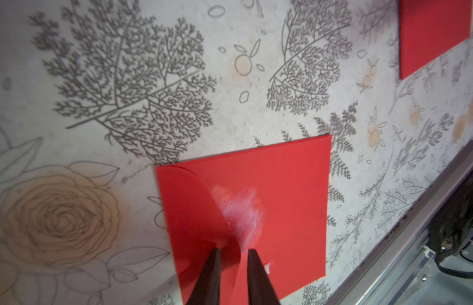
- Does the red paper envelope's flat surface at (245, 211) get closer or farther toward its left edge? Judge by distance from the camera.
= closer
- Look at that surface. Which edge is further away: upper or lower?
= lower
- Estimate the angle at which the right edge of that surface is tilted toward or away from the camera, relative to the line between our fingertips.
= away by 25 degrees
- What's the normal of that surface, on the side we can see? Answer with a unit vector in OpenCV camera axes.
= (0.41, 0.17, -0.90)
